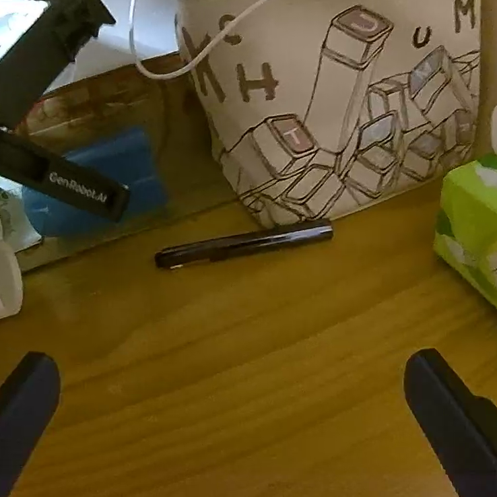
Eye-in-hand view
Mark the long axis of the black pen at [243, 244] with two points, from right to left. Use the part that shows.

[332, 228] and [155, 261]

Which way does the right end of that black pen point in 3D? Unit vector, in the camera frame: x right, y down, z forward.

[0.98, -0.18, -0.04]

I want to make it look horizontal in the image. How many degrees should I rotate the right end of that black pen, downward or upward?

turn it 11° down

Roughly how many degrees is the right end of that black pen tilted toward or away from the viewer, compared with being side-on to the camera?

3° toward

